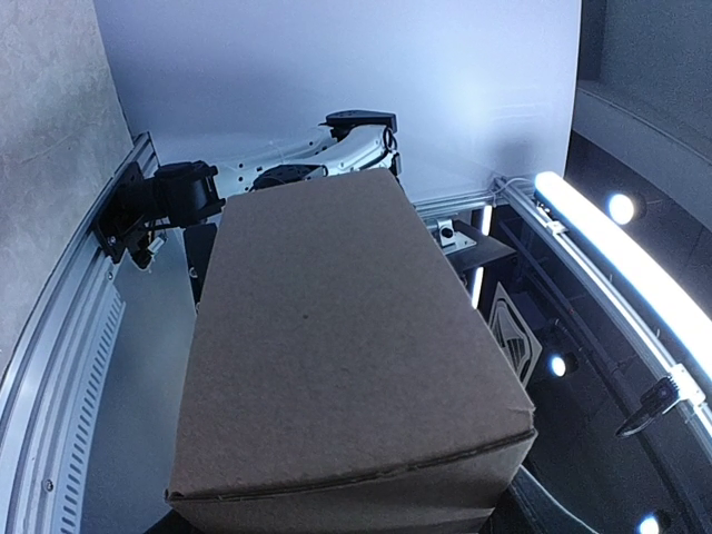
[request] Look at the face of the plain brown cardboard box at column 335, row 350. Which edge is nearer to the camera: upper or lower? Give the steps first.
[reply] Normal (right, down, forward): (-0.09, -0.80, -0.60)
Result: the lower edge
